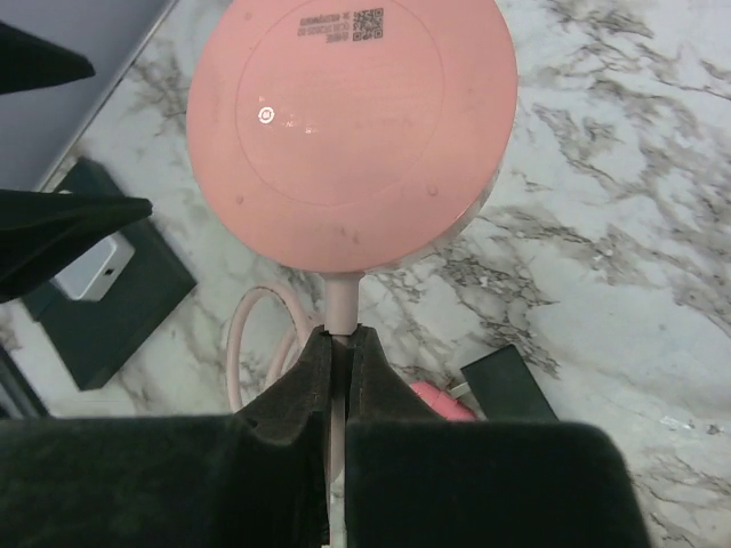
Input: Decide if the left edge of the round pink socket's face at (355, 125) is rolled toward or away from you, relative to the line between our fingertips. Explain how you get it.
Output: Normal (right, down, forward): (-0.22, -0.07, -0.97)
Line between the fingertips: (1.00, -0.02, -0.02)
Result: Away
